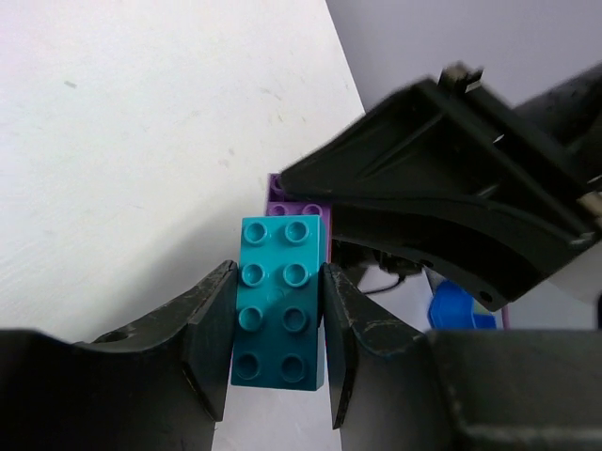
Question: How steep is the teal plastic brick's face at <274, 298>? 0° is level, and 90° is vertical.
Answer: 60°.

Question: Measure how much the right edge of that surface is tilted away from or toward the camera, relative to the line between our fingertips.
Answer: 8° toward.

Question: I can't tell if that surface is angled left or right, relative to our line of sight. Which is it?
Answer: Left.

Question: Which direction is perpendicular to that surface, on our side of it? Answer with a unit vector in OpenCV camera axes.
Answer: (-0.13, -0.31, -0.94)

